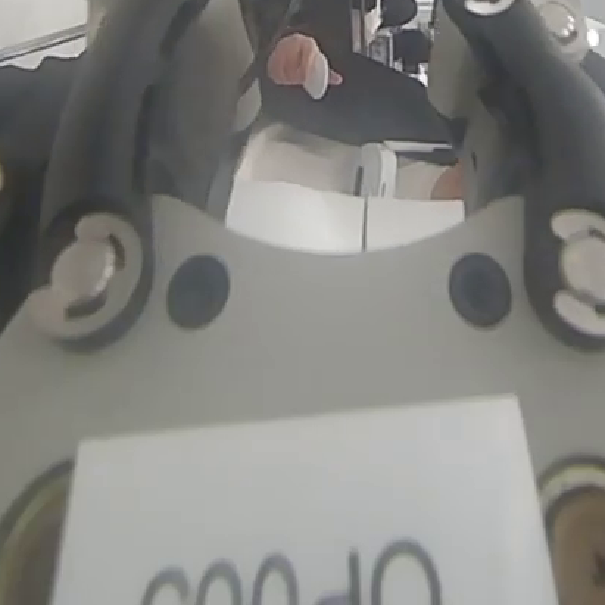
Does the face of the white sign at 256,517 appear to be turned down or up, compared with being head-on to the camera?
Up
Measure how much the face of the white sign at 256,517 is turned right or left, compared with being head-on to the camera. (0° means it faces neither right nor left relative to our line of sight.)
7° left
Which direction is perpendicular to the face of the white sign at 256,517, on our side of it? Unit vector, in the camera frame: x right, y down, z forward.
(-0.09, -0.37, -0.92)
